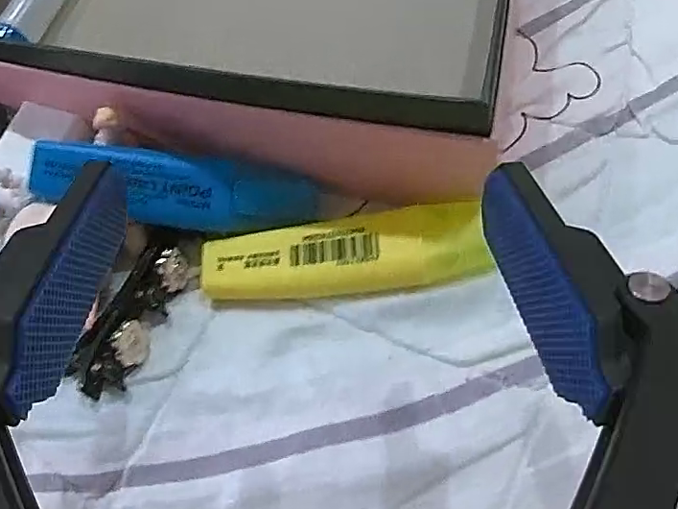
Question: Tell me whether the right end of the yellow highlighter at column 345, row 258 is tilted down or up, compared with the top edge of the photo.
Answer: up

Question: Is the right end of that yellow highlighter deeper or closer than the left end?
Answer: closer

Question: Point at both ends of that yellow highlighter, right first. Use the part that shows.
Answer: column 488, row 232 and column 200, row 275

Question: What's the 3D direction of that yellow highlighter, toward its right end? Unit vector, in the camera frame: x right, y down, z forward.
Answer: [0.97, -0.14, -0.18]

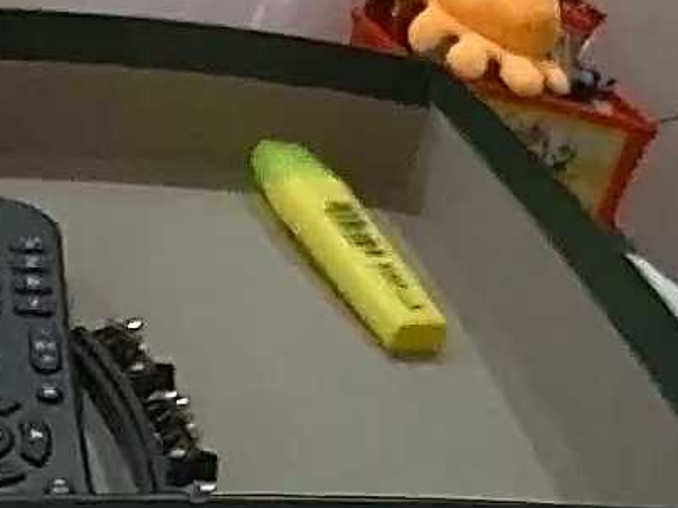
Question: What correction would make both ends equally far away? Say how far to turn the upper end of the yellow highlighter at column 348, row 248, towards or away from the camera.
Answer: turn it 41 degrees towards the camera

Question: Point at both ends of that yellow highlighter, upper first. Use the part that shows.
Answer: column 255, row 144 and column 436, row 356

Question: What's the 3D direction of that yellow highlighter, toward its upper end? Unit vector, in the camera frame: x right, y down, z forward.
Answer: [-0.48, -0.59, 0.65]

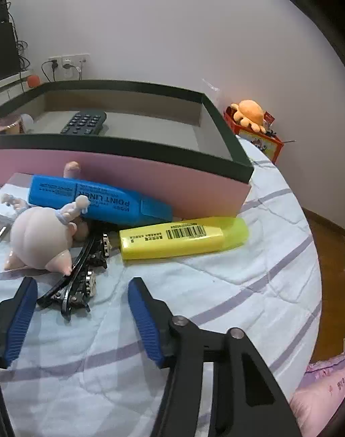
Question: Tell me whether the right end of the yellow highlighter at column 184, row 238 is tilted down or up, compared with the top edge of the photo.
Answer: up

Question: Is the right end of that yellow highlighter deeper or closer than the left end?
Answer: deeper

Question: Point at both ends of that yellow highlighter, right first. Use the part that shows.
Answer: column 248, row 228 and column 120, row 247

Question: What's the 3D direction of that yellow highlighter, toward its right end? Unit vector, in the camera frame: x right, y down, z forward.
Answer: [0.94, -0.11, 0.33]

